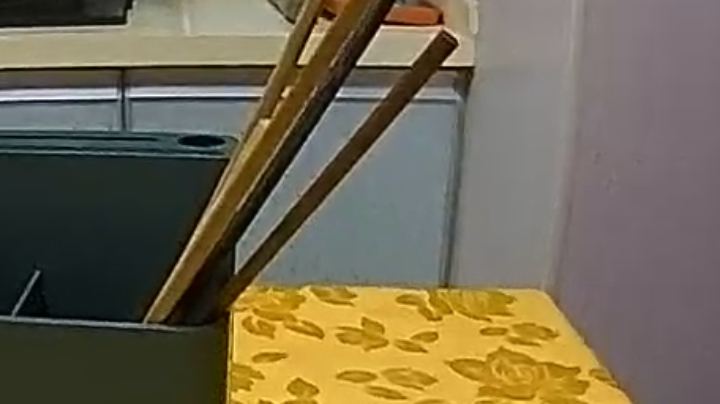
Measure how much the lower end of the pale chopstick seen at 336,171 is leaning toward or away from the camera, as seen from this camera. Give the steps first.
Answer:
Ends: lower 218,307; upper 451,34
Axis, upper to lower (right, down, forward): [-0.61, 0.68, 0.41]
Result: 25 degrees away.
